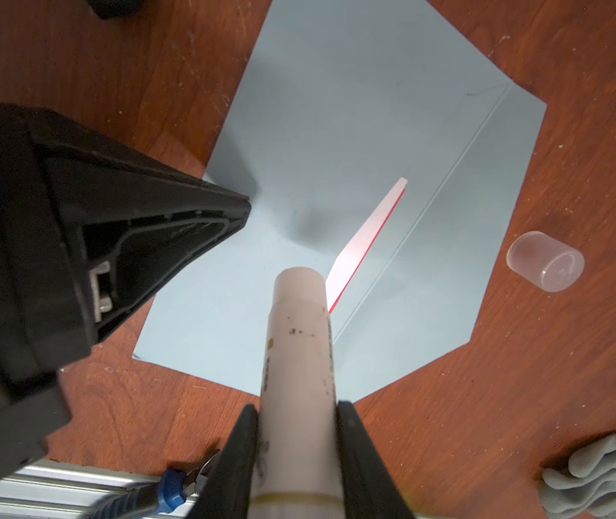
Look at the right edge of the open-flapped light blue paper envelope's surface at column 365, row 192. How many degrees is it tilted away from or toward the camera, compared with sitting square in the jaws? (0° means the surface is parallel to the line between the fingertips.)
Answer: 6 degrees away from the camera
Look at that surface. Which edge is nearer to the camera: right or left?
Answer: the left edge
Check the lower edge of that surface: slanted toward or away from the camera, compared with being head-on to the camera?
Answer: away from the camera
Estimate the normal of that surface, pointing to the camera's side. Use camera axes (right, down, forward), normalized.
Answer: x=0.14, y=0.46, z=-0.88
